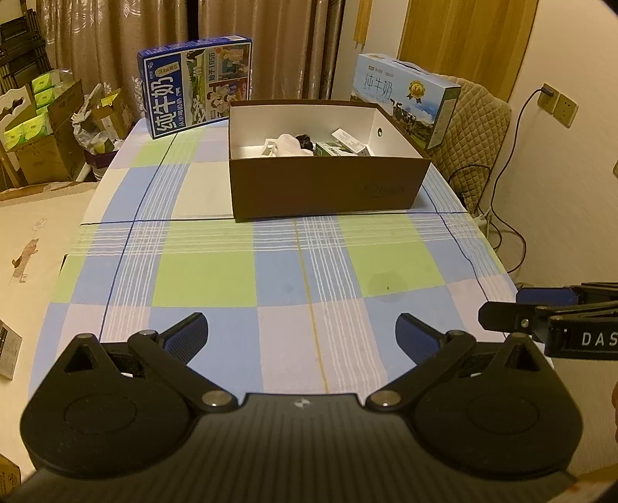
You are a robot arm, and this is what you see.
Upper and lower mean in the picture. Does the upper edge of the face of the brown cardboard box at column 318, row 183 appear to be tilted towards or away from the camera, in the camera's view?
Towards
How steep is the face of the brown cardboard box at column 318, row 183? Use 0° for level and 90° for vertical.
89°
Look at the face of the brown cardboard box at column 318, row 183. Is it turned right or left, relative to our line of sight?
Right
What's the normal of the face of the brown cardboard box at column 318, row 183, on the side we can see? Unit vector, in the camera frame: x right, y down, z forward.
(0.22, 0.77, -0.60)
